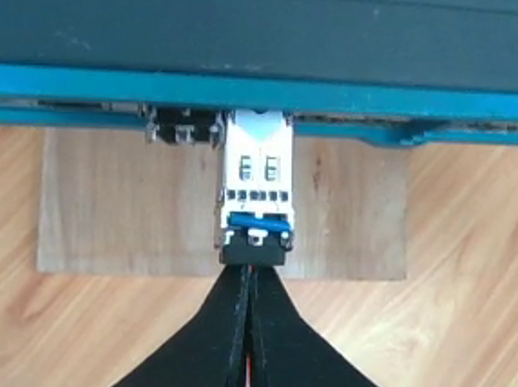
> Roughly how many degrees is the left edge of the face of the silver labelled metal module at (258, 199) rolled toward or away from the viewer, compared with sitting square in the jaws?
Toward by 10°.
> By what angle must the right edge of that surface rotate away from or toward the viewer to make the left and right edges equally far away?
Turn it toward the viewer by 10°.
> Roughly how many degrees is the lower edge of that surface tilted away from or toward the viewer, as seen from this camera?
0°.
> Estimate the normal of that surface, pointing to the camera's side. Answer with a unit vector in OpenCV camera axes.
(0.18, -0.01, -0.98)
